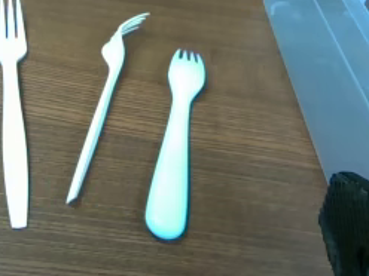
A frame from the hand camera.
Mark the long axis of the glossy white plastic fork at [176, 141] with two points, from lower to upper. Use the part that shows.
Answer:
[162, 239] and [188, 50]
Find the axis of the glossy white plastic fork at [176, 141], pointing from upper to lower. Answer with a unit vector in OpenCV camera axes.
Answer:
x=-0.10, y=0.74, z=-0.66
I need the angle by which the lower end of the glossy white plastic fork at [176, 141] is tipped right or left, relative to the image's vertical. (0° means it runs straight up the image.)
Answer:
8 degrees left.
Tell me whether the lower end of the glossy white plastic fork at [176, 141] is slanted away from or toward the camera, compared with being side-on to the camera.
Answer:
Toward the camera.
